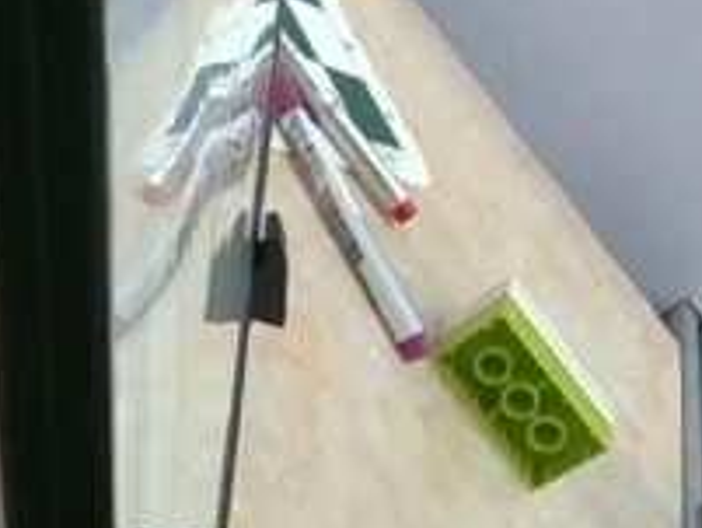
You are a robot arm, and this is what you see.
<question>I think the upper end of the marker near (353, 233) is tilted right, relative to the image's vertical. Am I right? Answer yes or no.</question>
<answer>no</answer>
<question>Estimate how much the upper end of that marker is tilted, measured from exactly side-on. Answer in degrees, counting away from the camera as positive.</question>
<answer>19</answer>
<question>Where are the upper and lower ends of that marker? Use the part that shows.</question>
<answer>(286, 107) and (421, 358)</answer>
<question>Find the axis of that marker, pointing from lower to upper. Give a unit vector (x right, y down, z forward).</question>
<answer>x=-0.45, y=-0.84, z=0.30</answer>
